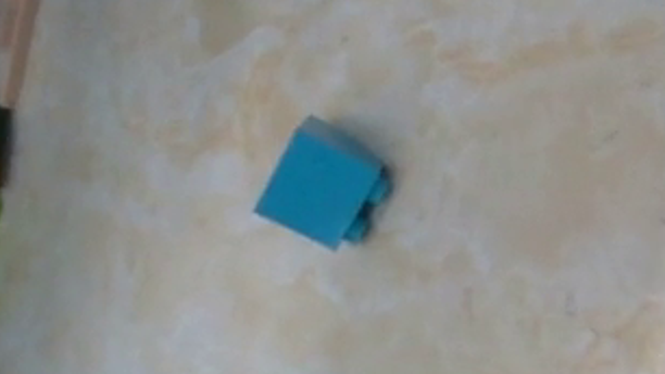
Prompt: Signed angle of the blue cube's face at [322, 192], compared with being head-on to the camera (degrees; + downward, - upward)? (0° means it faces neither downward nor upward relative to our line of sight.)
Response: 12

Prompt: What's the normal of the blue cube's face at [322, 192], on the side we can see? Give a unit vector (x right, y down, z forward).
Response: [-0.11, 0.20, -0.97]

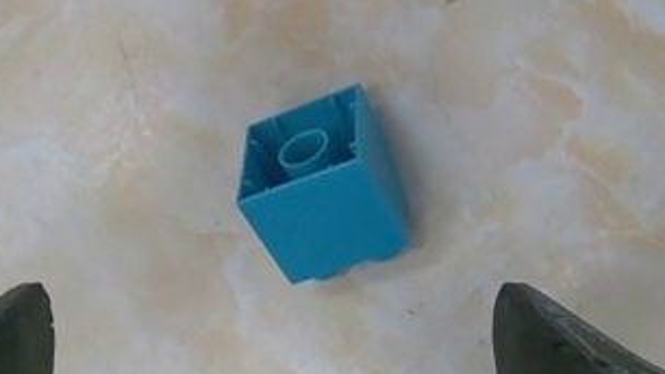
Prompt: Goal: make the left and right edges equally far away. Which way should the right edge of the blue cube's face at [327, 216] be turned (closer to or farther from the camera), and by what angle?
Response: Turn it farther from the camera by 1°.

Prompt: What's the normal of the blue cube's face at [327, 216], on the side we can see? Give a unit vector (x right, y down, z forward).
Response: [-0.01, 0.61, -0.79]

